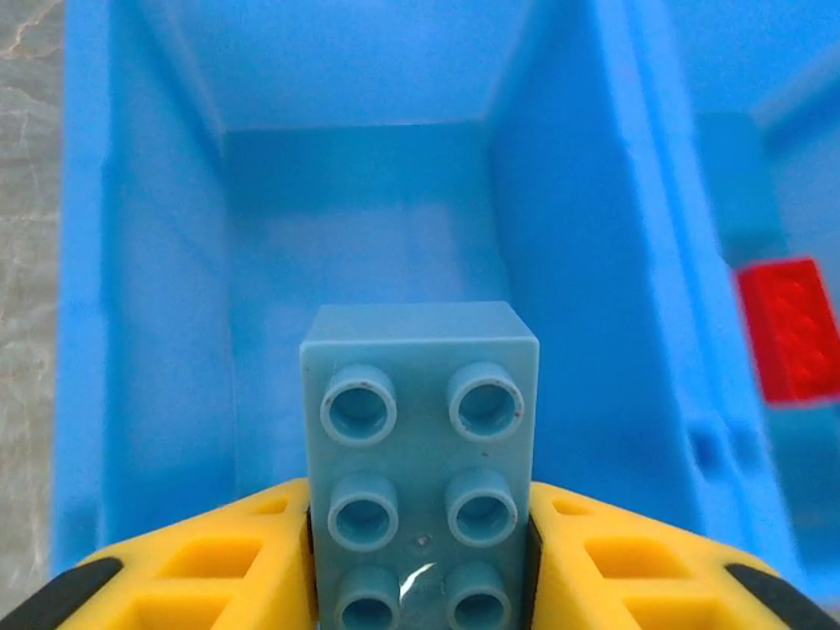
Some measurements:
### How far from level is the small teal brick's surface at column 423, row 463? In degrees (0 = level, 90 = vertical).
23°

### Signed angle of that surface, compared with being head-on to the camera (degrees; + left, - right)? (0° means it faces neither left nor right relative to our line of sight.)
-4

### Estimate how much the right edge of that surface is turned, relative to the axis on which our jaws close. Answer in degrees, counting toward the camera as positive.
-4

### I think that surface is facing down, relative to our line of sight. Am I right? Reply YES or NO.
YES

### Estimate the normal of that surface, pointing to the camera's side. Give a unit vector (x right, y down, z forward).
x=0.06, y=0.19, z=-0.98

